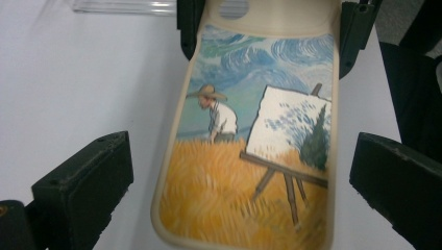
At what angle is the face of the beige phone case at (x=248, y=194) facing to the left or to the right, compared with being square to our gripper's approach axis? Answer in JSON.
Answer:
{"direction": "left", "degrees": 1}
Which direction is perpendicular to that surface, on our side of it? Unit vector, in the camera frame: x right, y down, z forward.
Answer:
x=-0.02, y=-0.23, z=-0.97
